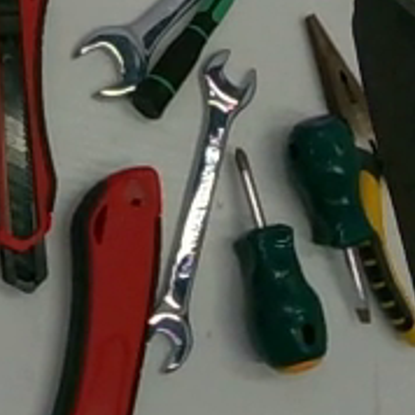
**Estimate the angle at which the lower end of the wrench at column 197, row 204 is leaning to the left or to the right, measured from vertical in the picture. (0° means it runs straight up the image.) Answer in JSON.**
{"direction": "left", "degrees": 14}

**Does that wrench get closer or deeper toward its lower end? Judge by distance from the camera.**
Closer

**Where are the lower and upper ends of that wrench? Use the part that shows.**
column 157, row 369 and column 234, row 54

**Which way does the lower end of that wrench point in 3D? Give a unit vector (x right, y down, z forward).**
[-0.25, 0.94, -0.22]

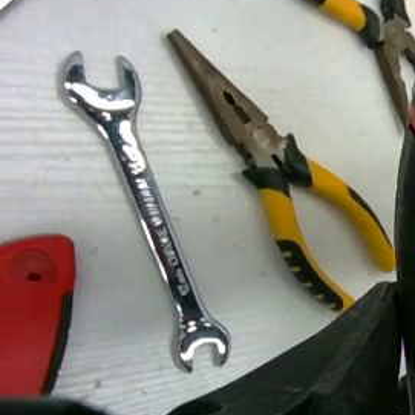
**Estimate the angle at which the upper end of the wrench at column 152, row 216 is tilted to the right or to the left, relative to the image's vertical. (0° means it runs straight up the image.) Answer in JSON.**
{"direction": "left", "degrees": 22}

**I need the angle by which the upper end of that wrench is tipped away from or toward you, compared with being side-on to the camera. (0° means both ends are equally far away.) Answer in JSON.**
{"direction": "toward", "degrees": 4}

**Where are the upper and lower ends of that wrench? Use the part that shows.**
column 86, row 50 and column 213, row 367

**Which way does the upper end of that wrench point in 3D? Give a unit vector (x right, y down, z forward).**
[-0.32, -0.95, -0.08]

